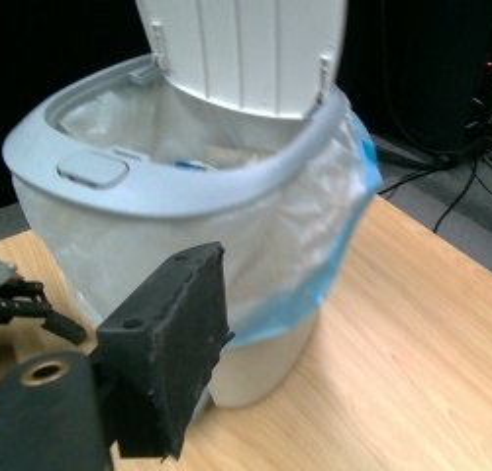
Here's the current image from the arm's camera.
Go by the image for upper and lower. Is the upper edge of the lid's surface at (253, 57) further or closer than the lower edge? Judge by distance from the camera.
closer
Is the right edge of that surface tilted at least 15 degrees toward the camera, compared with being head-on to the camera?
yes
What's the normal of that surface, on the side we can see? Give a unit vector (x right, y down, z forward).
[-0.52, 0.59, -0.62]
